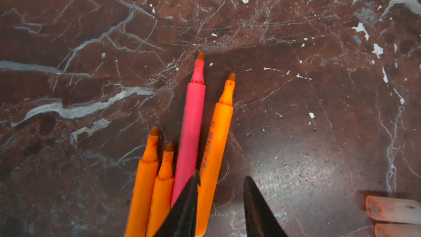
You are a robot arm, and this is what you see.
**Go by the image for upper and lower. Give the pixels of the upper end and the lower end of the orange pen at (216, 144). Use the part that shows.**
(231, 72) and (196, 236)

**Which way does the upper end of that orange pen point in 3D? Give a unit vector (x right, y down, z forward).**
x=0.23, y=-0.97, z=-0.04

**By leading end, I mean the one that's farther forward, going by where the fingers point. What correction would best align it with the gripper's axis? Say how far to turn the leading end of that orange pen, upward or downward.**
turn it 58 degrees down

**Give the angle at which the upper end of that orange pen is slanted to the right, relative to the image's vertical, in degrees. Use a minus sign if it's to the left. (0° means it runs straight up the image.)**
12

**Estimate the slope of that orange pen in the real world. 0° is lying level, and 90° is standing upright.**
1 degree

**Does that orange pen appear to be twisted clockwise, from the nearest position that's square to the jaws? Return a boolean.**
true

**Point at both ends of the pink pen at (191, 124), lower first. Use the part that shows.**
(179, 208) and (201, 52)

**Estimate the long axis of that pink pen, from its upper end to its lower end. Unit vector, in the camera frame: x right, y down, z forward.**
x=-0.14, y=0.99, z=0.04

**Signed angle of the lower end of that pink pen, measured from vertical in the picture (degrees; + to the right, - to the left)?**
-8

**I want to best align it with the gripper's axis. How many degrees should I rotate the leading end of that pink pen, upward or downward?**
turn it 58 degrees down

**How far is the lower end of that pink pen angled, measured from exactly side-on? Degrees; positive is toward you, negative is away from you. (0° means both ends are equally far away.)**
-6

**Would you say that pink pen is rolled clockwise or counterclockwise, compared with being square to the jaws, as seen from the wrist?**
CW

